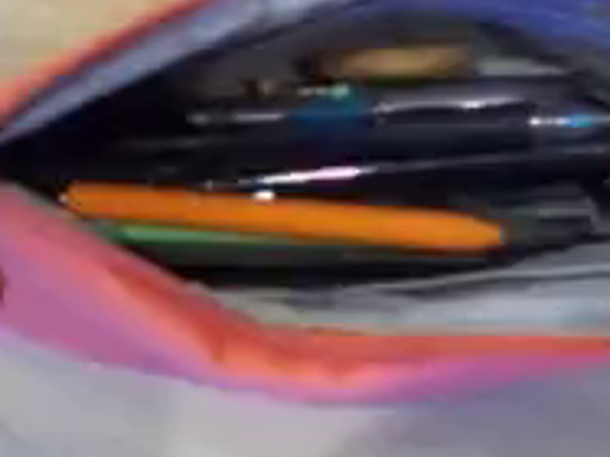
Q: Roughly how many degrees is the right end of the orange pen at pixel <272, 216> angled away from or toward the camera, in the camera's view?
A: 4 degrees toward the camera
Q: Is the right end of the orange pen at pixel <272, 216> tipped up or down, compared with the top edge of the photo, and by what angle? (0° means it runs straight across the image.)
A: 5 degrees down
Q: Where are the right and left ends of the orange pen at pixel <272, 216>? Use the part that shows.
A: <505, 237> and <63, 198>
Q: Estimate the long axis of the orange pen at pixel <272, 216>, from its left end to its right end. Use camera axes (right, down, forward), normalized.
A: [0.99, 0.13, -0.05]
